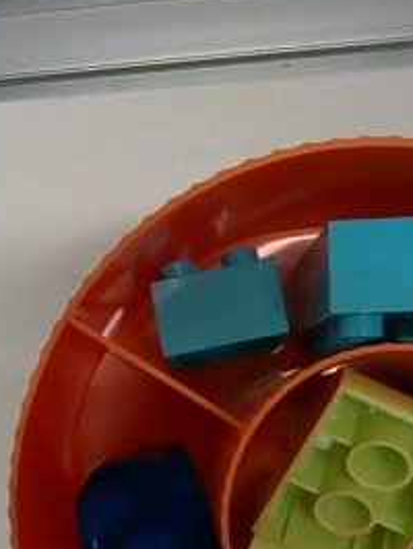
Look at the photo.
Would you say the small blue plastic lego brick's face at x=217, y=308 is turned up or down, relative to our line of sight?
up
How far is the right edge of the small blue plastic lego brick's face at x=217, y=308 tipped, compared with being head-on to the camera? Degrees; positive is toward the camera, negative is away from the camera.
-3
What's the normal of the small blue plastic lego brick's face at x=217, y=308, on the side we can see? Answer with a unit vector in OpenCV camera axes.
x=0.03, y=-0.27, z=-0.96
